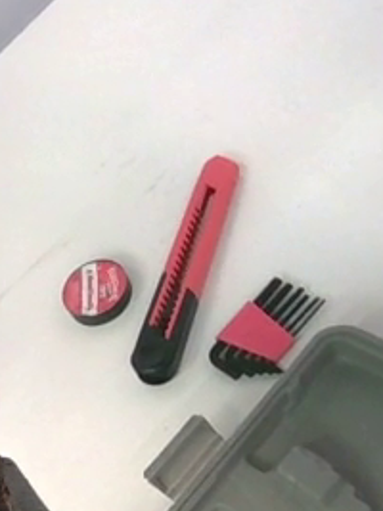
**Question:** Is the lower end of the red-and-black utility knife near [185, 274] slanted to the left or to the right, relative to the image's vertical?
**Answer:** to the left

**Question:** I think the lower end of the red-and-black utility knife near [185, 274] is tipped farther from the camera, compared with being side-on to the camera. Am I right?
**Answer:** no

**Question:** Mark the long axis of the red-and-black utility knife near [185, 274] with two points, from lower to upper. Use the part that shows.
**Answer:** [148, 383] and [225, 157]

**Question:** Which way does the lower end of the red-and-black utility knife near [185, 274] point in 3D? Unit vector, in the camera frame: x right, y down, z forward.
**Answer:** (-0.24, 0.78, -0.58)

